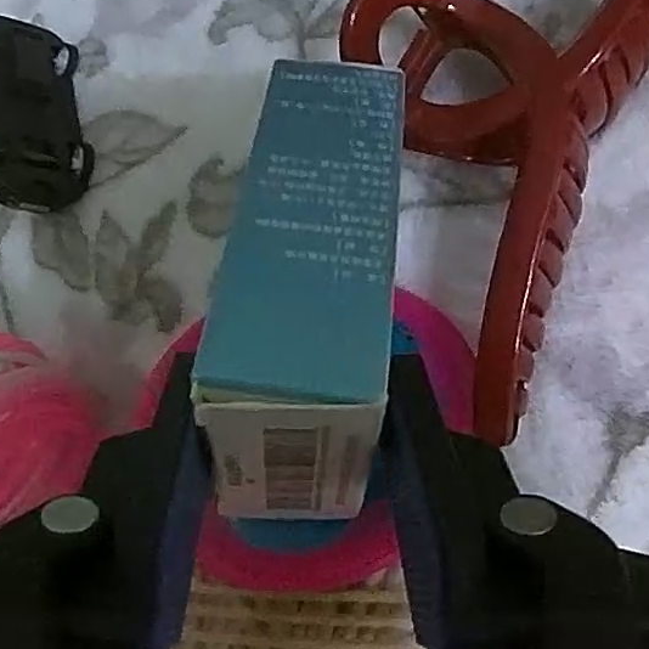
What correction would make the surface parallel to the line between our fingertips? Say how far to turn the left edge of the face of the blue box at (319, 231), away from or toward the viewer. Turn it toward the viewer by 2°
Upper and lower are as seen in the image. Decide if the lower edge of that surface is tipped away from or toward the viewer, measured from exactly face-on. Toward
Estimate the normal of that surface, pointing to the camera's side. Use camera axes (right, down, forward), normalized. (0.01, -0.55, -0.83)
